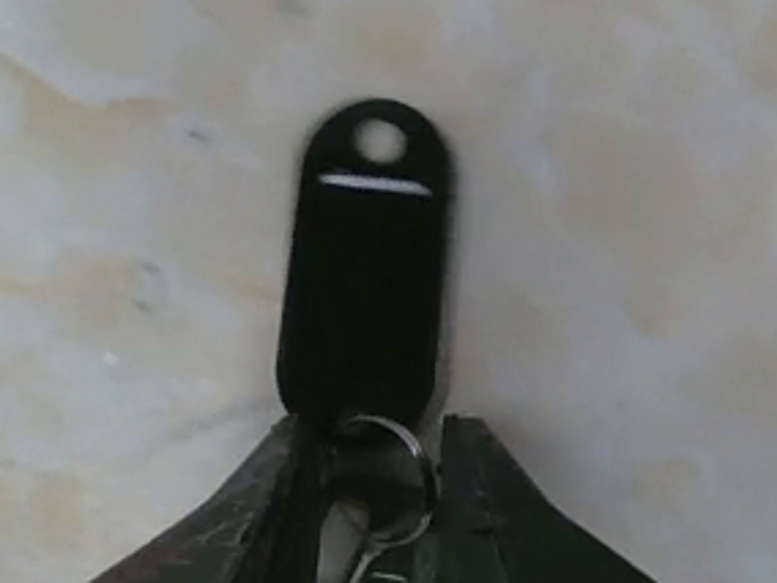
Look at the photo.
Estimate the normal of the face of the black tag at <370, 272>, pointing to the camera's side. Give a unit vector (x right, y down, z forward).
[-0.04, -0.05, -1.00]
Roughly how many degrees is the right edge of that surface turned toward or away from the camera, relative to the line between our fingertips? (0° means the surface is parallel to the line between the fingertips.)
Toward by 2 degrees
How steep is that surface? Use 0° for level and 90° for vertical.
3 degrees
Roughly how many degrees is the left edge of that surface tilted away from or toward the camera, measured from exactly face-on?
Away by 3 degrees
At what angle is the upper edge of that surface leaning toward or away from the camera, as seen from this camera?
Away by 4 degrees
